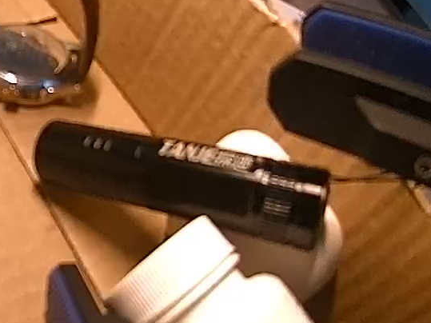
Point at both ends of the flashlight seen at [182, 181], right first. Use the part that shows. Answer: [327, 214] and [34, 148]
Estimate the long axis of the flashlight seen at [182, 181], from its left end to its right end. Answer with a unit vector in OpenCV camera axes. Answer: x=0.94, y=0.18, z=-0.30
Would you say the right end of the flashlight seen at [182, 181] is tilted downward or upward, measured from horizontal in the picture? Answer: downward
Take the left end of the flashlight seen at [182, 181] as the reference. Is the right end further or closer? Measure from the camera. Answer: closer
